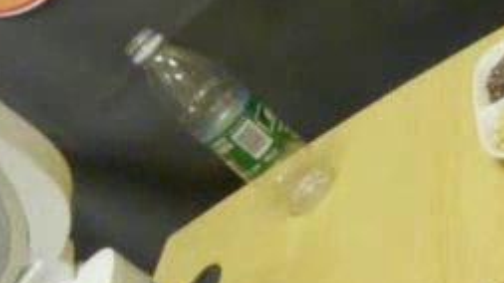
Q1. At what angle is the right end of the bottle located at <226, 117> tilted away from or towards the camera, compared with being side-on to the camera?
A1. away by 4°

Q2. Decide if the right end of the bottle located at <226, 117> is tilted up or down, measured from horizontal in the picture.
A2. down

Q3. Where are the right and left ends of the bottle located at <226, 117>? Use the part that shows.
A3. <322, 195> and <133, 37>

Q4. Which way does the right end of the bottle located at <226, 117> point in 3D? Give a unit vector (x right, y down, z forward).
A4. [0.73, 0.67, 0.12]

